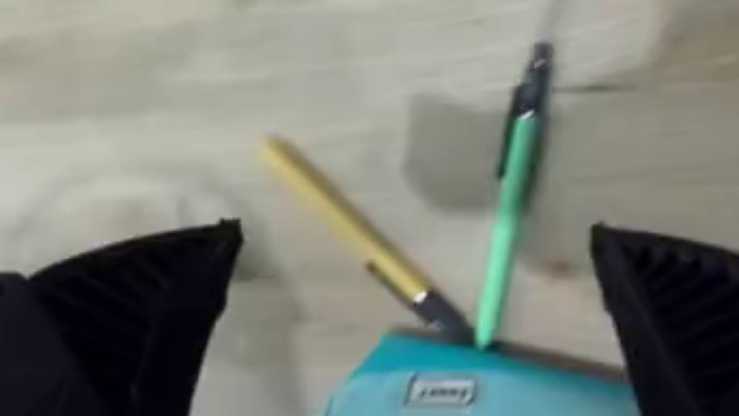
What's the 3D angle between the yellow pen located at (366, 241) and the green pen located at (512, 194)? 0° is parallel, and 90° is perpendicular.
57°
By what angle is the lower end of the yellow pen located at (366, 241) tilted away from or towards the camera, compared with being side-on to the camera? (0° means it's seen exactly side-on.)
Towards by 7°
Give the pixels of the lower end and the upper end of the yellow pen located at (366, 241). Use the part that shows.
(467, 343) and (266, 140)
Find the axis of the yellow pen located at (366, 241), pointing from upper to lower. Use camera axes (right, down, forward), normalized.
(0.70, 0.70, -0.14)
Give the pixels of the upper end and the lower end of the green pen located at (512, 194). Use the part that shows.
(540, 42) and (484, 347)
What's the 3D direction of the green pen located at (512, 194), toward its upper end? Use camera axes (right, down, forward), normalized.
(0.14, -0.96, -0.23)
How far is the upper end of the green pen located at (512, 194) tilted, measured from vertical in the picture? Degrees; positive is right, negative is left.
10
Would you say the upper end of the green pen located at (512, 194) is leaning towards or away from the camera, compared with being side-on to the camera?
Towards
